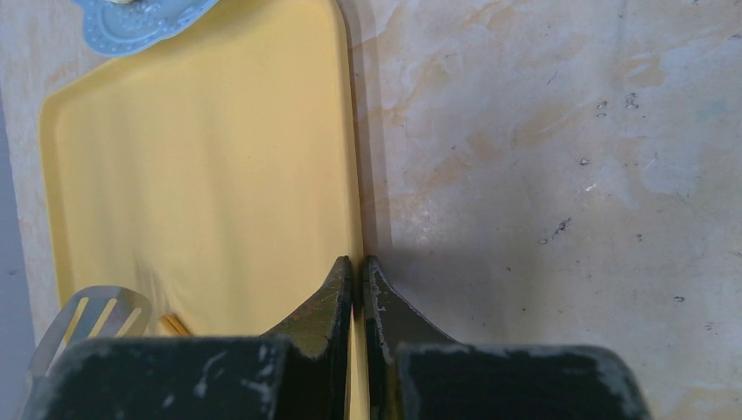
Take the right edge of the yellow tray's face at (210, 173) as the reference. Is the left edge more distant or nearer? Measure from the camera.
More distant
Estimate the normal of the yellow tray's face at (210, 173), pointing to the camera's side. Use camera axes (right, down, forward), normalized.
[-0.54, 0.09, -0.84]
